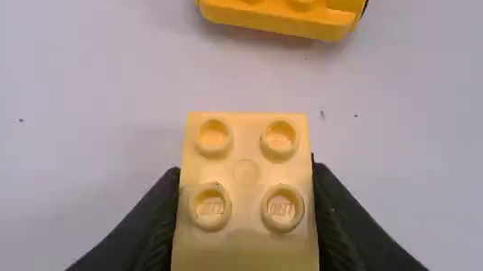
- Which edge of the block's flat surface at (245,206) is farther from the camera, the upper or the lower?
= upper
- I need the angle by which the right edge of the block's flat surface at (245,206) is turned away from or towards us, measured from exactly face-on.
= 1° away
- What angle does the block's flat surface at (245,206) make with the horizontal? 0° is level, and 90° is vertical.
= 1°
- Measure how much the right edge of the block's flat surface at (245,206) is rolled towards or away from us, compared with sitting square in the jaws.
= 1° away
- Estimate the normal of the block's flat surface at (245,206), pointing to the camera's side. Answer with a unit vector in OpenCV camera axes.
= (0.00, -0.32, -0.95)
